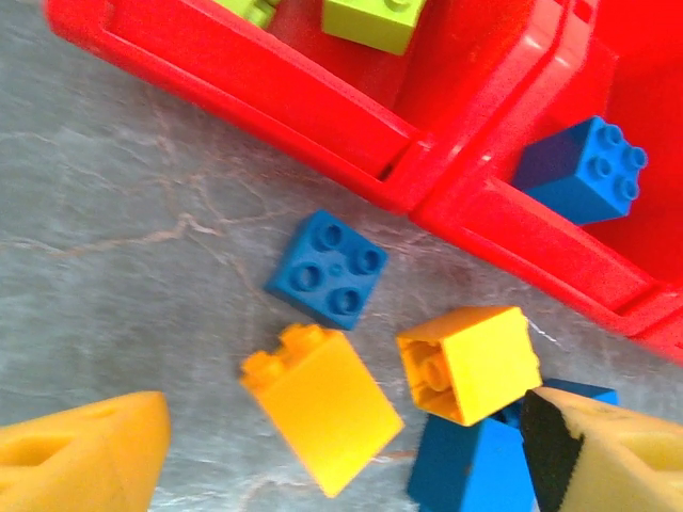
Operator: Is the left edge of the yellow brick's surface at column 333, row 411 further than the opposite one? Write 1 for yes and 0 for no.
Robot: 0
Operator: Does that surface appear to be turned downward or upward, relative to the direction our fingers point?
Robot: upward
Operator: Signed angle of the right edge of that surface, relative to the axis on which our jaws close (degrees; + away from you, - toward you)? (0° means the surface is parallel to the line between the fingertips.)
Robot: 23
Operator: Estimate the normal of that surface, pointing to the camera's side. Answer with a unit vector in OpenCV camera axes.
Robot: [0.38, -0.11, -0.92]
